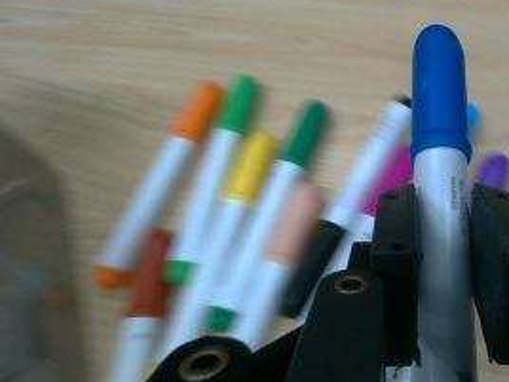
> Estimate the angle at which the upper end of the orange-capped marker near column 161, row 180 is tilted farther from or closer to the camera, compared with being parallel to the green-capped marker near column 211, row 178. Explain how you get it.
Ends: upper column 216, row 84; lower column 101, row 286
Axis, lower to upper (right, down, forward): x=0.36, y=-0.86, z=0.36
Other ends: upper column 249, row 75; lower column 172, row 284
Other axis, lower to upper: x=0.25, y=-0.85, z=0.46
Result: closer to the camera by 7°
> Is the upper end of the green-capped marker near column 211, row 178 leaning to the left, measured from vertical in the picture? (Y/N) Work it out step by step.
Ends: upper column 249, row 75; lower column 172, row 284
Result: N
